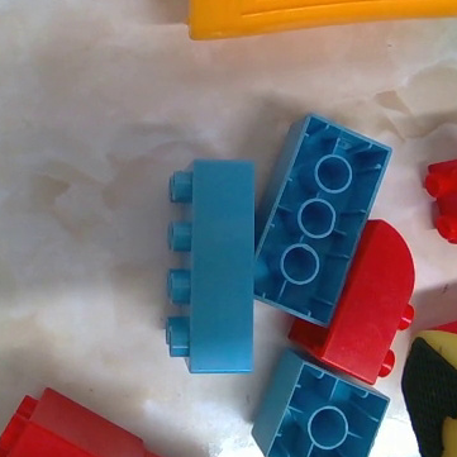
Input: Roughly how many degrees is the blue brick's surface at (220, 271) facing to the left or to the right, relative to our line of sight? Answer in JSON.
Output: {"direction": "right", "degrees": 7}
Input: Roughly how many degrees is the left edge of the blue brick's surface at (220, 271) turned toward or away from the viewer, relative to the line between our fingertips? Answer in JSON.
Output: {"direction": "toward", "degrees": 3}
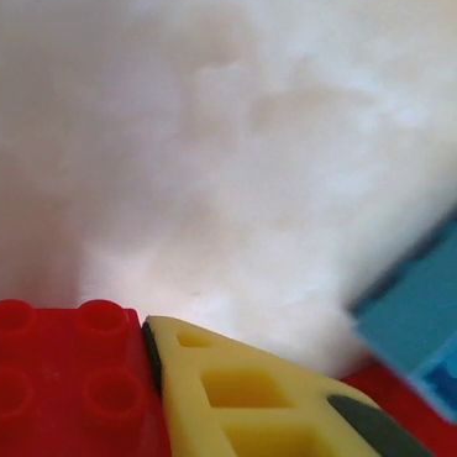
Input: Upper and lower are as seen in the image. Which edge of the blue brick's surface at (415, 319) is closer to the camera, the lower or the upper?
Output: Lower.
